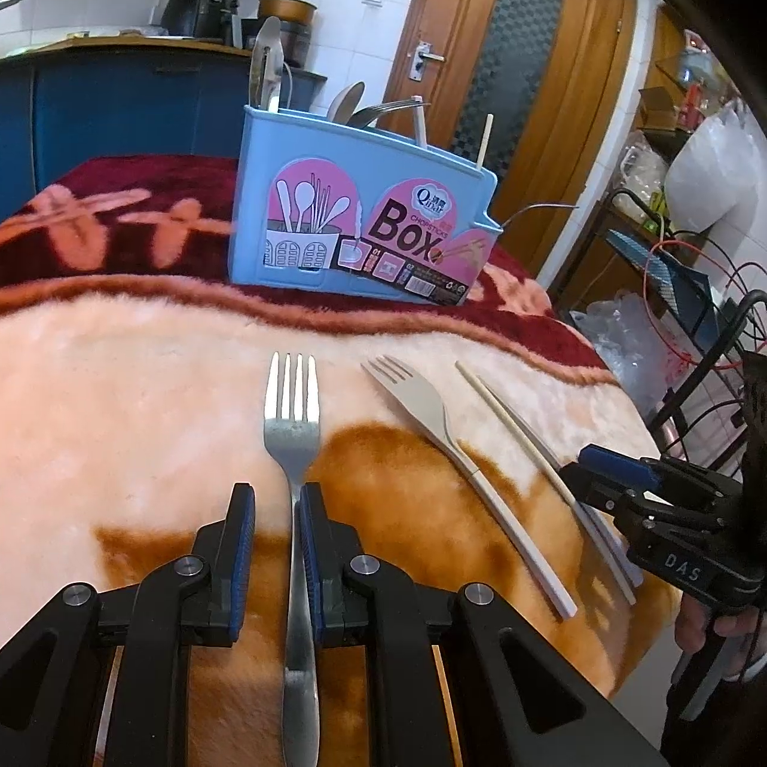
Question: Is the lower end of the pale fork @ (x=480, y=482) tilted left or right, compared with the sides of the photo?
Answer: Right.

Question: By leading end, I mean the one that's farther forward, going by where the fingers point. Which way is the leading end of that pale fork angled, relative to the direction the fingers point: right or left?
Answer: Left.

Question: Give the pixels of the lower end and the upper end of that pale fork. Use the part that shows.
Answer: (x=569, y=618) and (x=374, y=352)

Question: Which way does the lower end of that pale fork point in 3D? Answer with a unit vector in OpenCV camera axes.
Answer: x=0.60, y=0.71, z=-0.36

